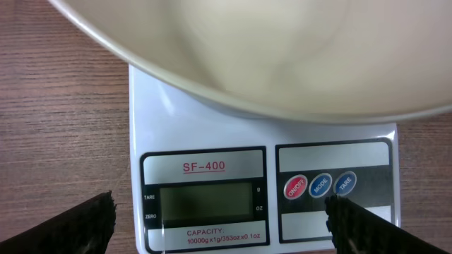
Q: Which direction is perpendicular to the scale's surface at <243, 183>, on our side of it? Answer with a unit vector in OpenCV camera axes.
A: x=0.06, y=-0.01, z=-1.00
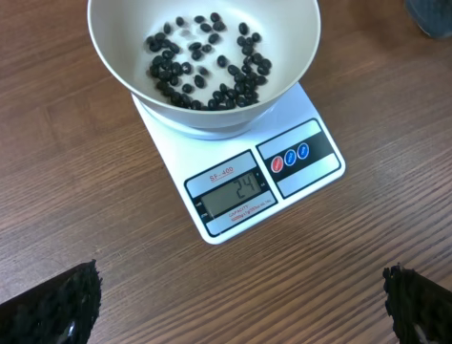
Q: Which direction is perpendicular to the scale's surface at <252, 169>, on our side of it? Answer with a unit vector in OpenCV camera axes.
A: x=0.09, y=-0.18, z=-0.98
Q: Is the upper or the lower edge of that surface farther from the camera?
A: Upper.
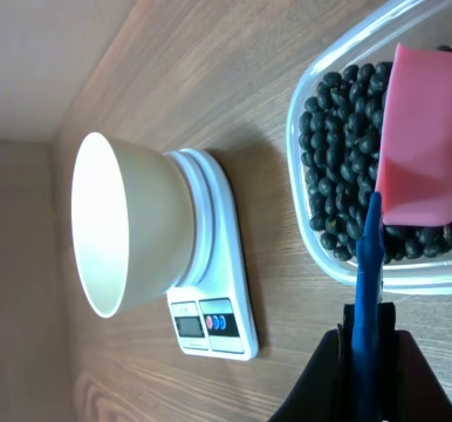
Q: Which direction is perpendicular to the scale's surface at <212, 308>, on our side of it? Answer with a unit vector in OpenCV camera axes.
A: x=-0.86, y=0.12, z=-0.50
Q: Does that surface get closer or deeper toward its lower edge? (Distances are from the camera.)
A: Deeper.
